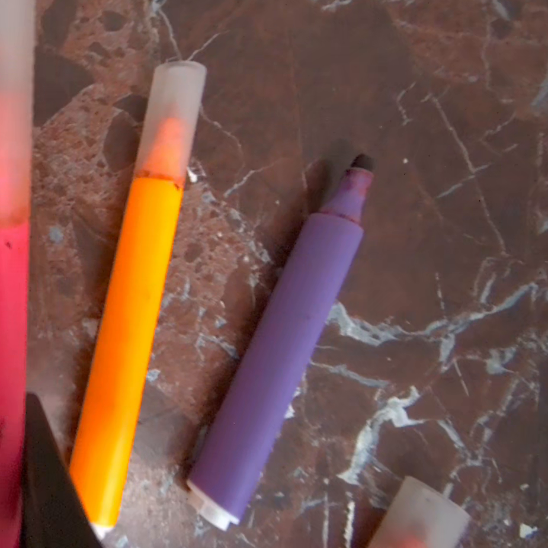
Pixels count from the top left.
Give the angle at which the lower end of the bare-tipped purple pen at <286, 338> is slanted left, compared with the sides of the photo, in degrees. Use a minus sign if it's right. 24
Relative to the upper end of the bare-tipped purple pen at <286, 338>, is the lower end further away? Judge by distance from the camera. No.
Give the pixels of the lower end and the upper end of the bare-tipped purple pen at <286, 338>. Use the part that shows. <206, 519> and <367, 155>
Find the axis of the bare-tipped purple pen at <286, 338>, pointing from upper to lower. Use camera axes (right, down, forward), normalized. (-0.39, 0.89, -0.24)
